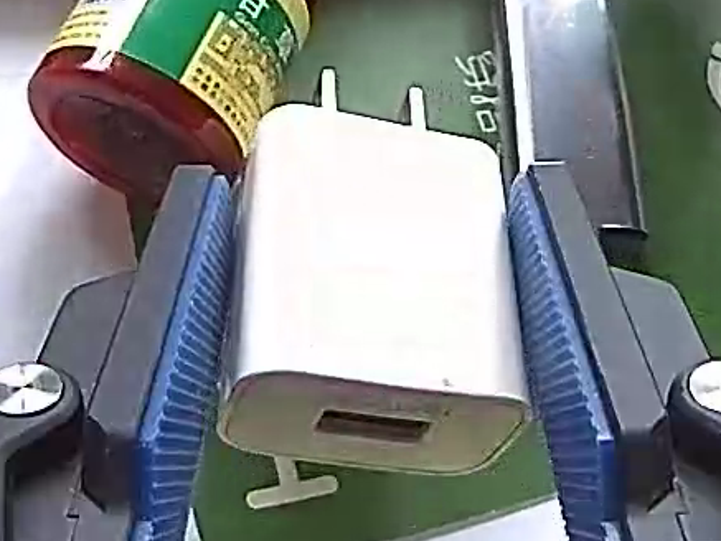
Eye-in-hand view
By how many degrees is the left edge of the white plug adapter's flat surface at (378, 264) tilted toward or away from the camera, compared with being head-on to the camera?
Toward the camera by 13°.
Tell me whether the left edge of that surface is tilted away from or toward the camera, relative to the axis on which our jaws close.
Toward the camera.
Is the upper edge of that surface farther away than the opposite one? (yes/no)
Yes.
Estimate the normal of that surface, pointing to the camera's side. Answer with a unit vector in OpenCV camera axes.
(0.18, -0.55, -0.82)
